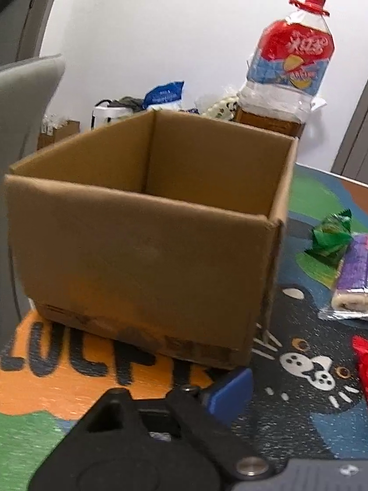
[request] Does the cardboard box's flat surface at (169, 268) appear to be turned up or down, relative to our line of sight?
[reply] Down.
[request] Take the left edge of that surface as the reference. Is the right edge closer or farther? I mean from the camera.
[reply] Closer.
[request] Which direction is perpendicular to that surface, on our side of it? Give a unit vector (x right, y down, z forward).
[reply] [-0.32, 0.51, -0.80]
